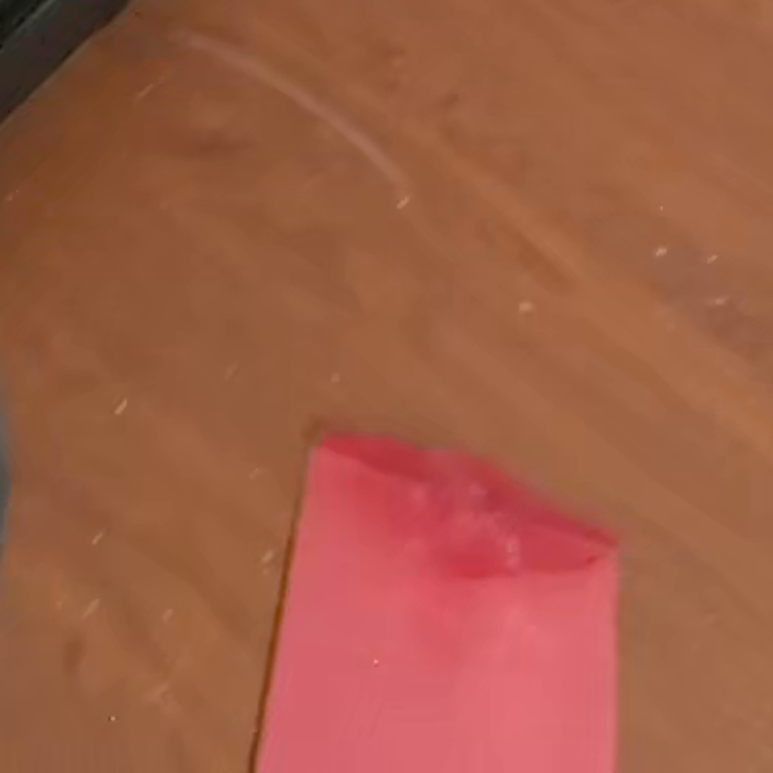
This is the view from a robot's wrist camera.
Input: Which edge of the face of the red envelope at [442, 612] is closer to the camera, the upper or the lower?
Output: the lower edge
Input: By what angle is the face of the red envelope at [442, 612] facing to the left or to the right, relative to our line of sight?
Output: 21 degrees to the right
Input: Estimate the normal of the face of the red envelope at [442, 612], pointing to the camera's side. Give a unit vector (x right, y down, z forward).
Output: (0.30, -0.47, -0.83)
